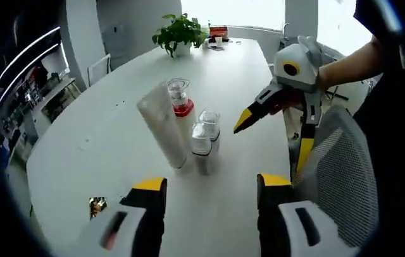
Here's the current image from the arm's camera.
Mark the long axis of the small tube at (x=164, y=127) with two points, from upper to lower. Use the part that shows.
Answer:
(x=150, y=86) and (x=181, y=167)
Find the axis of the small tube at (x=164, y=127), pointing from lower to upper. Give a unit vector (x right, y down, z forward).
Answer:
x=-0.10, y=-0.72, z=-0.68
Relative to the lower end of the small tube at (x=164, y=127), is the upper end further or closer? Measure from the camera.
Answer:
closer
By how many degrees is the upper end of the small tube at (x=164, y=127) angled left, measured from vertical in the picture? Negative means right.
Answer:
21
